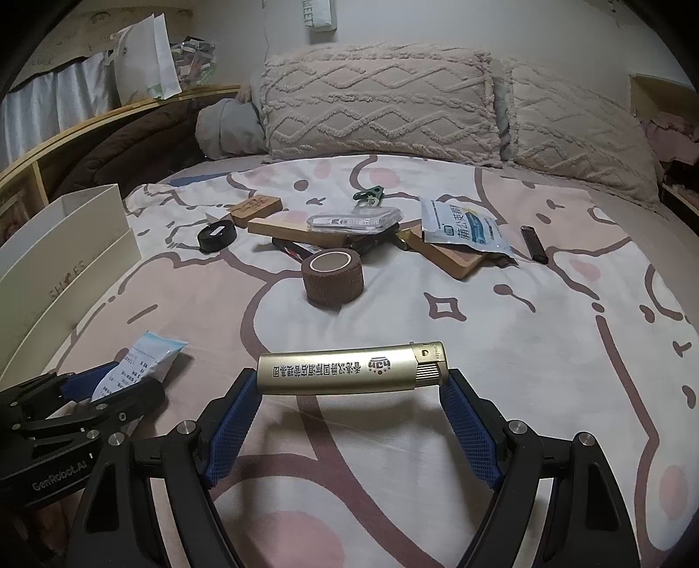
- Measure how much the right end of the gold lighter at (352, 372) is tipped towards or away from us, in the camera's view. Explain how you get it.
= Ends: right (447, 362); left (256, 374)
Axis, left to right (right, down, forward): (1.00, -0.08, -0.04)
Result: towards by 4 deg
